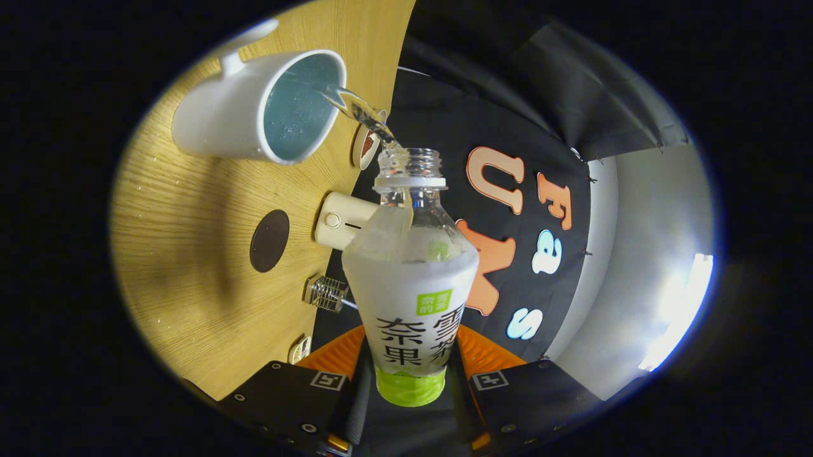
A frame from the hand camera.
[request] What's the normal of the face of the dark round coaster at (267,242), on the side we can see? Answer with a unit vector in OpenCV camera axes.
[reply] (0.96, 0.26, 0.08)
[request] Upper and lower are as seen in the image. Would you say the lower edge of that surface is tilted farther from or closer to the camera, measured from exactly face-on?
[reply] Farther.
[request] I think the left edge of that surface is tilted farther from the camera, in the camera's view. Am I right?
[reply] No.
